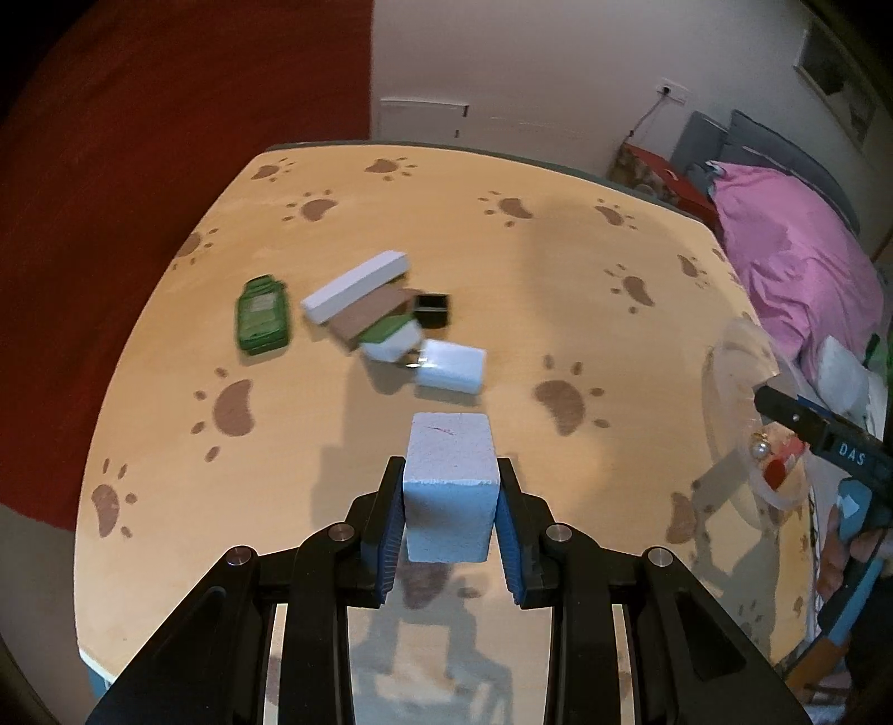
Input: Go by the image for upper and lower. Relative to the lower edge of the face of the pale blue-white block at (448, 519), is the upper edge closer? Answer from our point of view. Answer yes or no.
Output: yes
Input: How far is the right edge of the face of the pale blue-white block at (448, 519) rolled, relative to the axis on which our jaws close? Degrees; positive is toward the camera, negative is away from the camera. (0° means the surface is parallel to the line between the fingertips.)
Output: 3
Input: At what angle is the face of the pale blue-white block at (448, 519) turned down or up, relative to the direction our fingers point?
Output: down by 12°
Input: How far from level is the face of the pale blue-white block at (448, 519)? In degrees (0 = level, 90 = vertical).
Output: 55°
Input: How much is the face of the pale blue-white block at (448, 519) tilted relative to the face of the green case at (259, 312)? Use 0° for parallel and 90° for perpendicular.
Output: 53°
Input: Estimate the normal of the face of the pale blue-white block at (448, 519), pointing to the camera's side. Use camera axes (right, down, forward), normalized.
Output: [-0.04, 0.41, -0.91]
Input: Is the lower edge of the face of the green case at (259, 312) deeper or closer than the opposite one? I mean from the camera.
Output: closer
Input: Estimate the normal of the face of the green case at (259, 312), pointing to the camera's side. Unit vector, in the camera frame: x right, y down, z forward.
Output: [0.12, -0.46, -0.88]
